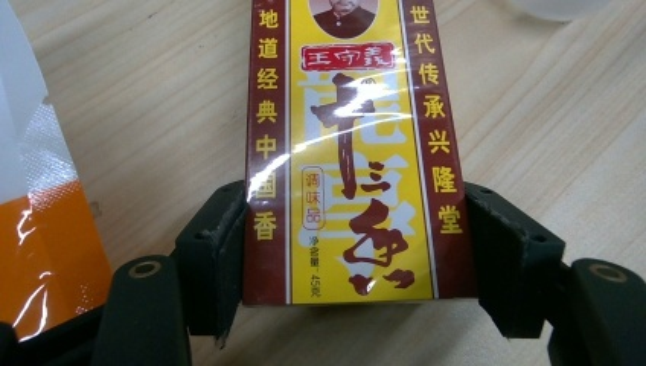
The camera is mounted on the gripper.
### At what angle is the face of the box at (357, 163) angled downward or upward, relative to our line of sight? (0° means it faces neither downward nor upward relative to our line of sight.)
22° up

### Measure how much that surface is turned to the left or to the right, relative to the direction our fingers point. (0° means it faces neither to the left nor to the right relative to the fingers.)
0°

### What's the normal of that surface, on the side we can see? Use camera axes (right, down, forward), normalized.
x=0.00, y=-0.32, z=-0.95

